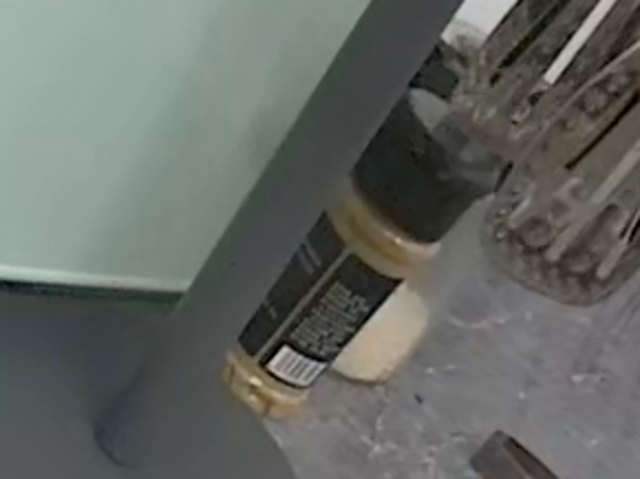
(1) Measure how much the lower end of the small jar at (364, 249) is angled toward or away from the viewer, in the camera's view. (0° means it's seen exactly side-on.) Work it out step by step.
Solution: Ends: lower (241, 398); upper (495, 90)
Axis, upper to lower (right, down, forward): x=-0.57, y=0.68, z=0.46
Result: away from the viewer by 27 degrees
